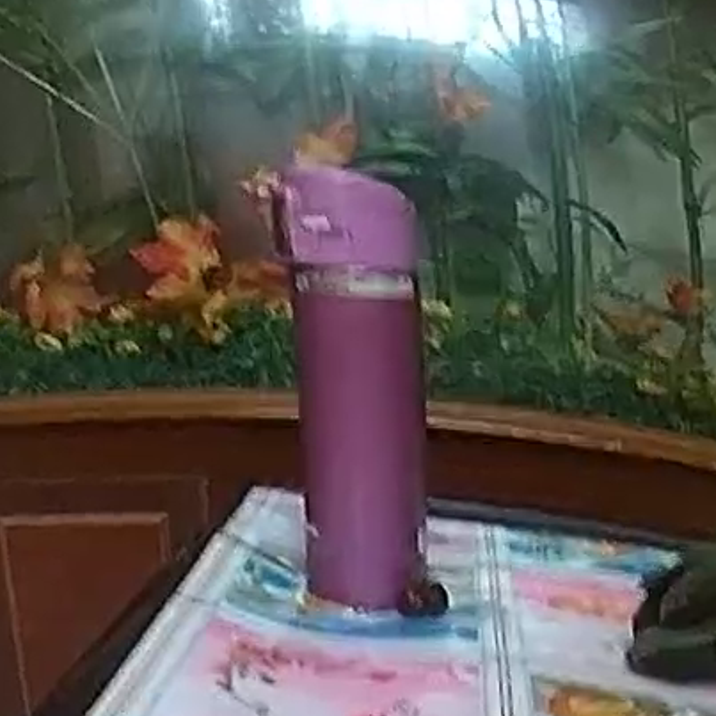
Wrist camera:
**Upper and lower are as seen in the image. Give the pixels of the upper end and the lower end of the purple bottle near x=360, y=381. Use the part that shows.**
x=335, y=149 and x=370, y=617

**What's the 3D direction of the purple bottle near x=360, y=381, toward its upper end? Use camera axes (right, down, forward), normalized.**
[-0.02, -0.99, -0.11]

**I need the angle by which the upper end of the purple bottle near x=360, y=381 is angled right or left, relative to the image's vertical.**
4° left

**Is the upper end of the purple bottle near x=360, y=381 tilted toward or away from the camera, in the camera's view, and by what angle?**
8° toward

